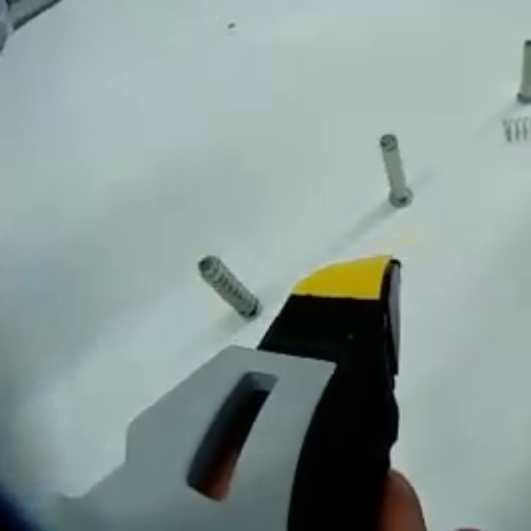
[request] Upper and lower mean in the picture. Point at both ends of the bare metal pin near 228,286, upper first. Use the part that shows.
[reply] 202,258 and 256,314
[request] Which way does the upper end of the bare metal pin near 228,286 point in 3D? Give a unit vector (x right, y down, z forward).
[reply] (-0.40, -0.49, -0.77)
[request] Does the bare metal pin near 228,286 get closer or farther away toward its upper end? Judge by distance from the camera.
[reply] closer
